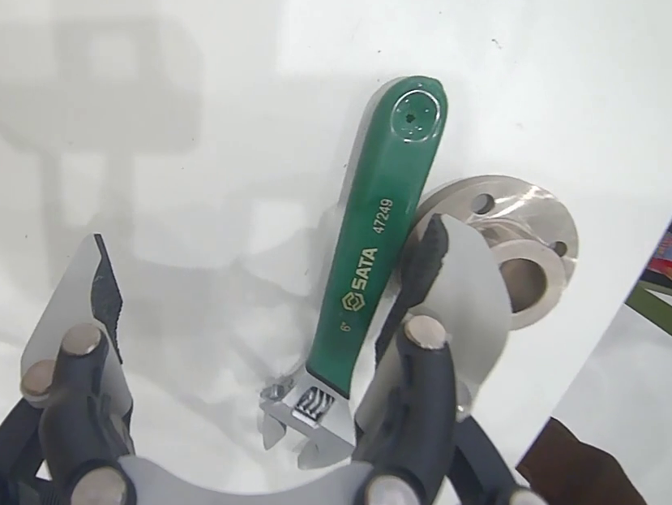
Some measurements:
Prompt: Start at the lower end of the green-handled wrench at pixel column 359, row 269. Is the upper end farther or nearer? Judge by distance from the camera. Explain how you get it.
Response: Ends: upper column 419, row 76; lower column 294, row 464
Axis, lower to upper (right, down, forward): x=0.25, y=-0.88, z=-0.41
Result: Nearer.

